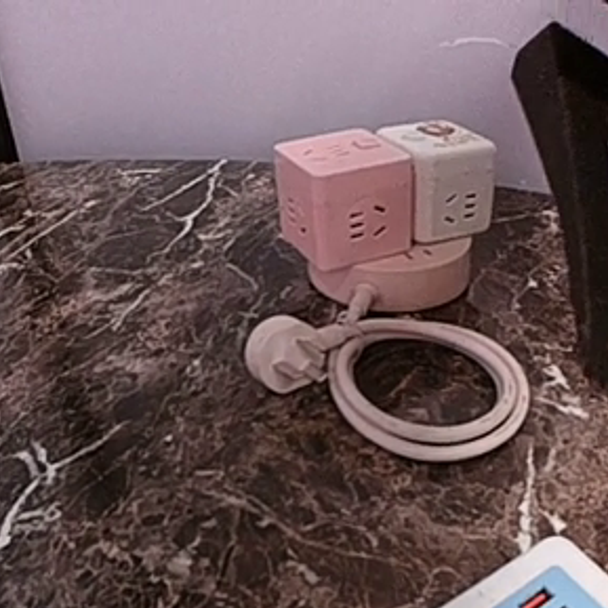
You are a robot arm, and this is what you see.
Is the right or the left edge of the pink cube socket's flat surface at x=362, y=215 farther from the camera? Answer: Right.
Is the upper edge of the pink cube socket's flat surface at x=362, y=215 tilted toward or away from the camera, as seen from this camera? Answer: Toward.
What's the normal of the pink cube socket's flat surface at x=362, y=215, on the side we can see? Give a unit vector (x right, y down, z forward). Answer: (0.39, 0.46, -0.80)
